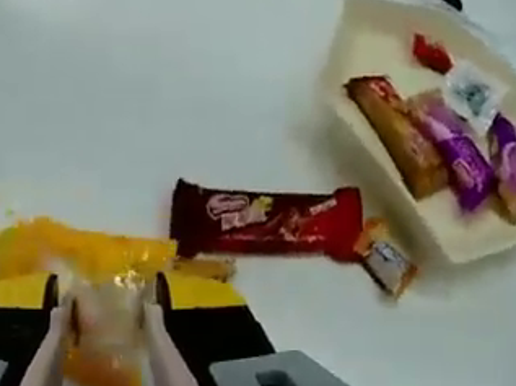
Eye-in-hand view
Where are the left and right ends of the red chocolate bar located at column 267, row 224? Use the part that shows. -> column 170, row 219 and column 362, row 224
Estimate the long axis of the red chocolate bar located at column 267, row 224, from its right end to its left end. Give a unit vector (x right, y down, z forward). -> (-0.98, -0.05, -0.20)
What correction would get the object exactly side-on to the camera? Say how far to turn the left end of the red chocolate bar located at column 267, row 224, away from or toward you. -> turn it 14 degrees away from me
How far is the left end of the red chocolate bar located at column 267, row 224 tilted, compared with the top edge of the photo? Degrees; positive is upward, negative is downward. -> 1
